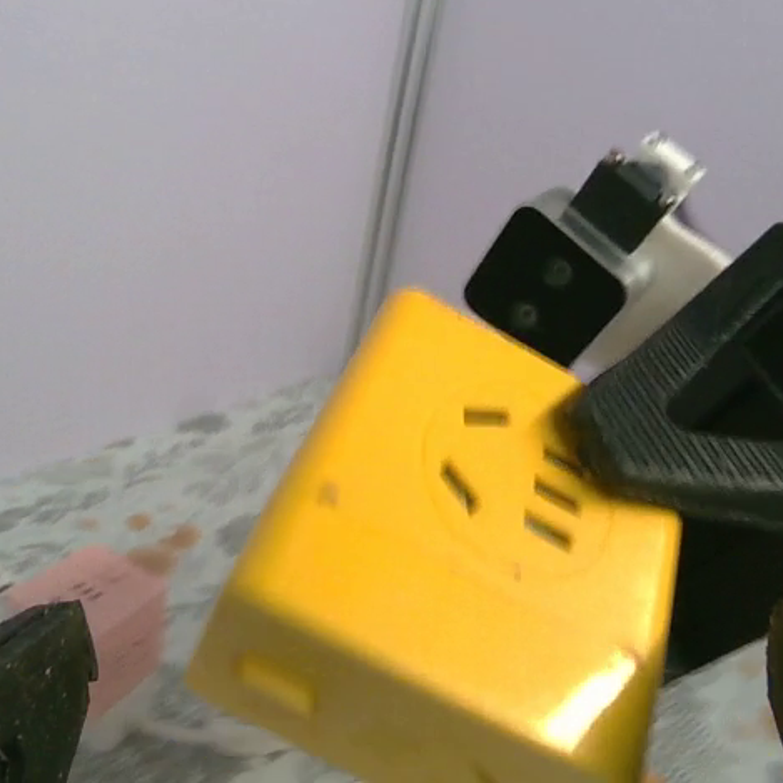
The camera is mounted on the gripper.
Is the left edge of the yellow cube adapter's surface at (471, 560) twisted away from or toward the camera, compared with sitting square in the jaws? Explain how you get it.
Normal (right, down, forward): x=0.27, y=-0.54, z=-0.80
Line between the fingertips: x=1.00, y=-0.01, z=-0.05
Result: Toward the camera

